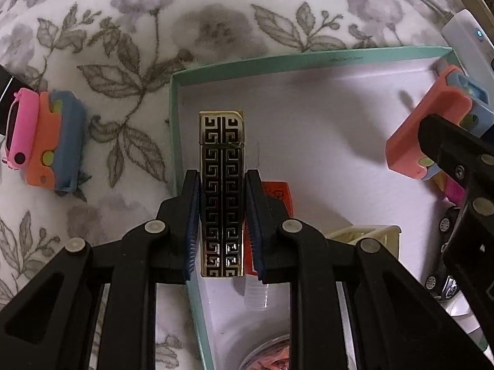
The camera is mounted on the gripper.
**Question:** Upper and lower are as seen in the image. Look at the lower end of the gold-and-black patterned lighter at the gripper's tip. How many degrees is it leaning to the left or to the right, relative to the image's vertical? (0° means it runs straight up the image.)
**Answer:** 0°

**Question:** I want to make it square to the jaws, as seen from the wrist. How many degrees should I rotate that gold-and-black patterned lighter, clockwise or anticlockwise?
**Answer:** 0°

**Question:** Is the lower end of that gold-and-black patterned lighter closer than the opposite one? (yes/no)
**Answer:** No

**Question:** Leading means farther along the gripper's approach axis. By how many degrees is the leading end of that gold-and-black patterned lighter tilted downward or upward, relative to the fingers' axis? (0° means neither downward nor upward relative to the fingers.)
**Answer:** 65° upward

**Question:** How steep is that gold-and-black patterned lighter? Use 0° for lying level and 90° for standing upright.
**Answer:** 11°

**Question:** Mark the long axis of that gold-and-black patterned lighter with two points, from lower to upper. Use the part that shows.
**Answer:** 221,277 and 221,111

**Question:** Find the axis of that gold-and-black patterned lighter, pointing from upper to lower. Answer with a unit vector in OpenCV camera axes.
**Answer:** [0.00, 0.99, 0.11]

